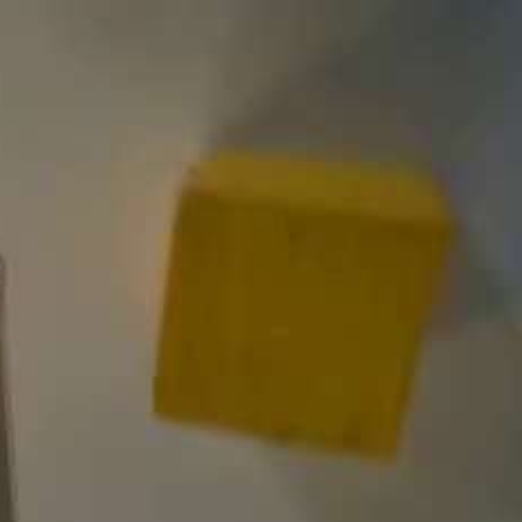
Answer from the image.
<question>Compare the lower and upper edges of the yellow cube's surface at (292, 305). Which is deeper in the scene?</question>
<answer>lower</answer>
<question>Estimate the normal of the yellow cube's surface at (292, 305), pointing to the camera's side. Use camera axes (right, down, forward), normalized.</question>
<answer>x=-0.03, y=0.28, z=-0.96</answer>
